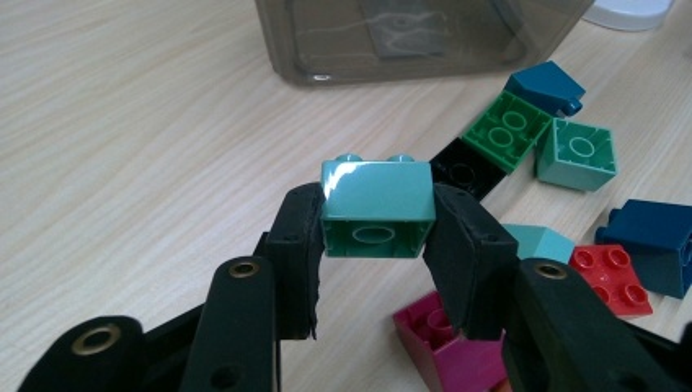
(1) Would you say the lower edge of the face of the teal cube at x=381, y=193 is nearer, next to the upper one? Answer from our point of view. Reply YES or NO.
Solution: YES
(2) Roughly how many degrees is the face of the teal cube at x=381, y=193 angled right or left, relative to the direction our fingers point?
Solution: 1 degree left.
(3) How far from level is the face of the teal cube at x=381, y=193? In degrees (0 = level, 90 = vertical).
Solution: 6 degrees.
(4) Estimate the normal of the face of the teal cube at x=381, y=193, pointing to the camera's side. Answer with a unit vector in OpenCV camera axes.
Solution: [0.00, -0.43, -0.90]
